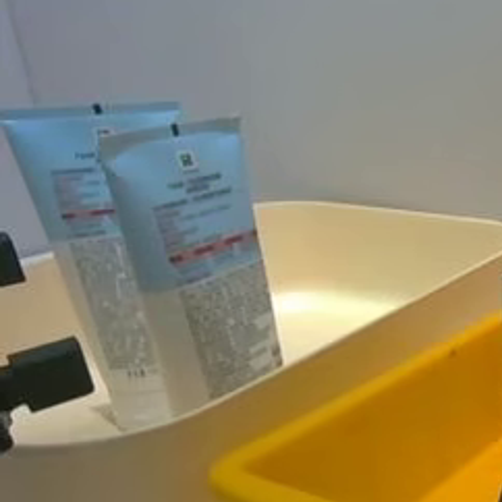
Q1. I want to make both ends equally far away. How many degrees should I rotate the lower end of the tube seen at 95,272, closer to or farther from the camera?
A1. Turn it 8 degrees closer to the camera.

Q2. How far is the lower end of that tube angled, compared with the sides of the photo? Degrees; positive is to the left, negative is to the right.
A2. -18

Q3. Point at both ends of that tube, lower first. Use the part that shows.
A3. 146,426 and 39,106

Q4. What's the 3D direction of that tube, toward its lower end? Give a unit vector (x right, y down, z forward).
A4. x=0.21, y=0.97, z=0.15

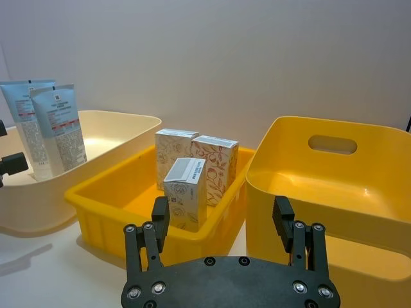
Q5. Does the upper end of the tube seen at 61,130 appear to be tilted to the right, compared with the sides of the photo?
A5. No.

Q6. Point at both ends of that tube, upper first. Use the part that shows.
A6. 52,85 and 70,173

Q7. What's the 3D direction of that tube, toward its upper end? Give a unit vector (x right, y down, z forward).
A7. x=-0.07, y=-0.97, z=-0.22

